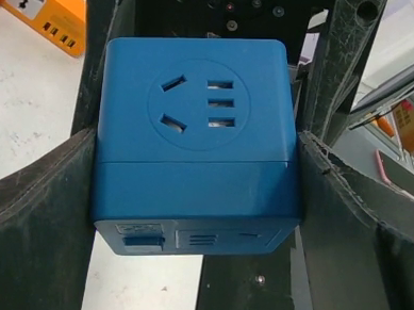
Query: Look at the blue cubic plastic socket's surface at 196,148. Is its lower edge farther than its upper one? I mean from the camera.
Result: No
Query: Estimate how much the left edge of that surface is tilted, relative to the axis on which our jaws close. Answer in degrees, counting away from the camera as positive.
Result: -4
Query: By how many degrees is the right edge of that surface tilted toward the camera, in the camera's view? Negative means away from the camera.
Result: -1
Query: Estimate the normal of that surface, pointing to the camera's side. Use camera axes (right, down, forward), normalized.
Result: (0.04, -0.19, -0.98)
